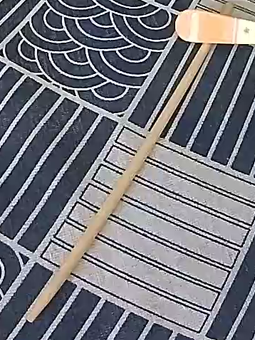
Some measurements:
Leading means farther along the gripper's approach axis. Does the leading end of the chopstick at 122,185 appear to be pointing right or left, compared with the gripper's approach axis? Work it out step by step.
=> Ends: upper 208,42; lower 28,321
Axis, lower to upper (right, down, forward): [0.50, -0.80, 0.33]
Fingers: [-0.06, -0.54, 0.84]
Result: right
